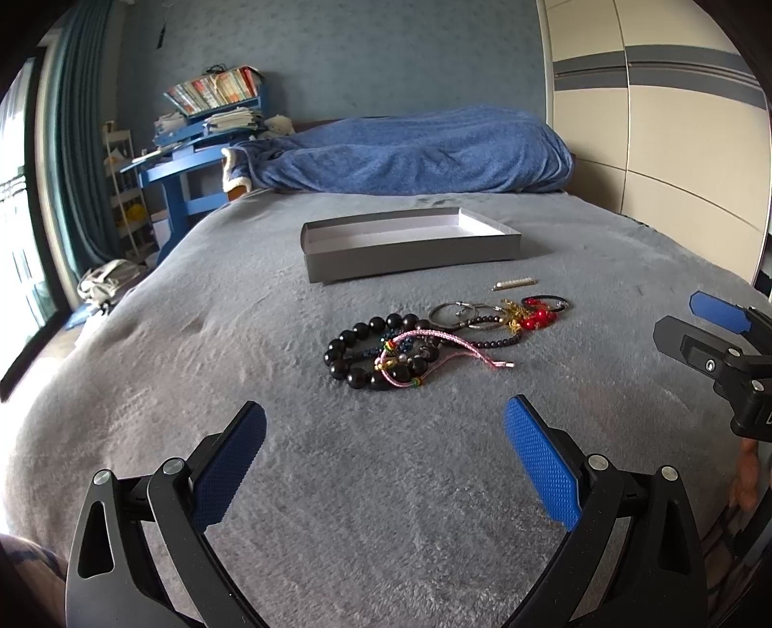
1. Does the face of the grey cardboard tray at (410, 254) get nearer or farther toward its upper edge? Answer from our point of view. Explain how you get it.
Normal (right, down, forward): (0.25, 0.52, -0.82)
Result: Nearer.
